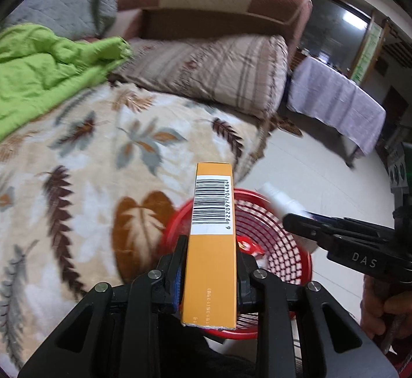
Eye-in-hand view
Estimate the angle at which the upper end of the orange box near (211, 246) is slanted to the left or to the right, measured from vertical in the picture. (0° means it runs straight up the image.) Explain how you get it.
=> Ends: upper (214, 162); lower (207, 329)
Result: 3° to the right
